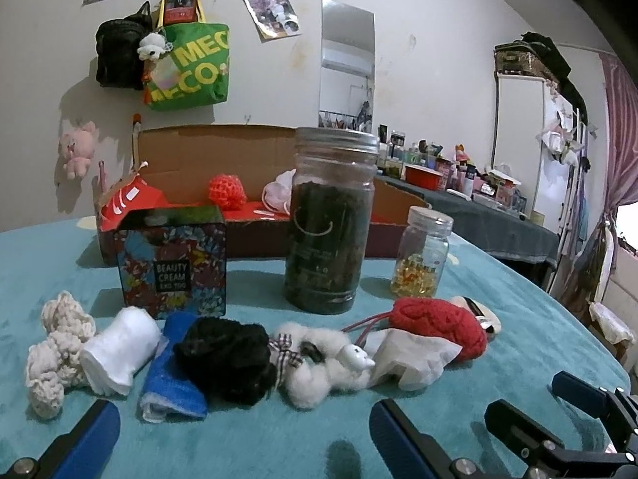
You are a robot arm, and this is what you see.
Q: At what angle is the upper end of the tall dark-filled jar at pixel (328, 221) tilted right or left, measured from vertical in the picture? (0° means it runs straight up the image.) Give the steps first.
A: Ends: upper (330, 128); lower (321, 314)
Result: 3 deg right.
